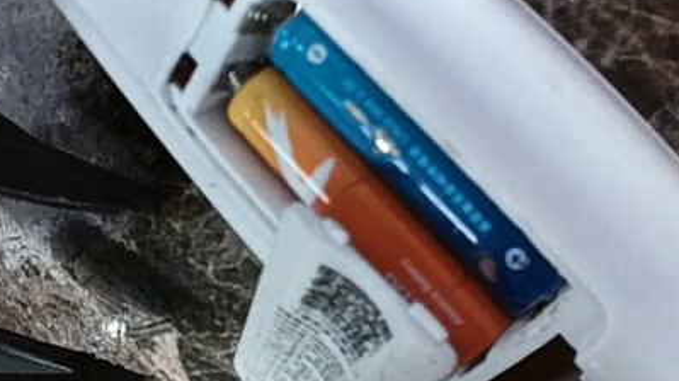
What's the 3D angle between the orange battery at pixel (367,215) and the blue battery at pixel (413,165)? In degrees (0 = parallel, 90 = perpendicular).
6 deg.
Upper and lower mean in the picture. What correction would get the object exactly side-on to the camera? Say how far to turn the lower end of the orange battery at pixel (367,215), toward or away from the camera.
Turn it away from the camera by 13 deg.
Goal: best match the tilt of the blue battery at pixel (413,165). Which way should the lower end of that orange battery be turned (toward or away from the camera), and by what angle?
Turn it away from the camera by 5 deg.
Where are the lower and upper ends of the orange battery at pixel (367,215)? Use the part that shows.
(494,342) and (241,86)
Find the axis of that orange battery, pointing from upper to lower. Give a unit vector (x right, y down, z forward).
(0.68, 0.69, -0.27)
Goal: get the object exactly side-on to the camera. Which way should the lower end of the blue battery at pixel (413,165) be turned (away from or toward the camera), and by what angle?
Turn it away from the camera by 8 deg.
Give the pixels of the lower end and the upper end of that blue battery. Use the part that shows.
(546,304) and (278,29)
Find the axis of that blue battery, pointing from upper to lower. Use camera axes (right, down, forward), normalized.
(0.67, 0.72, -0.18)
